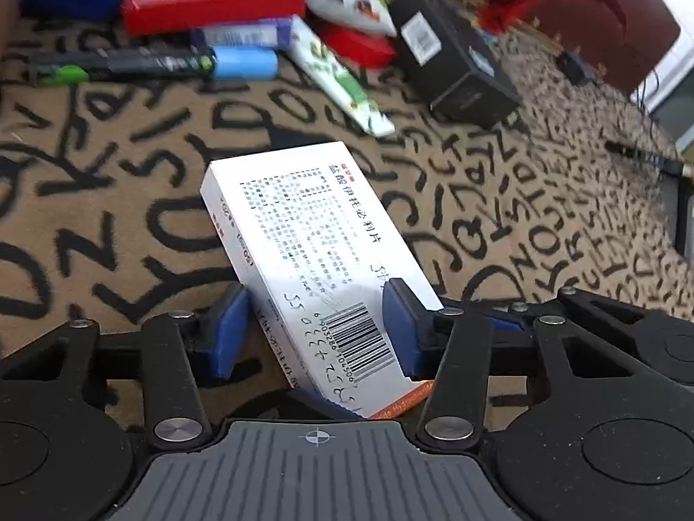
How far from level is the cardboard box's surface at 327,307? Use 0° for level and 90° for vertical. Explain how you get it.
Normal (right, down, forward): [0.35, -0.54, -0.76]
Up: [0.49, -0.49, -0.72]
Result: 9°
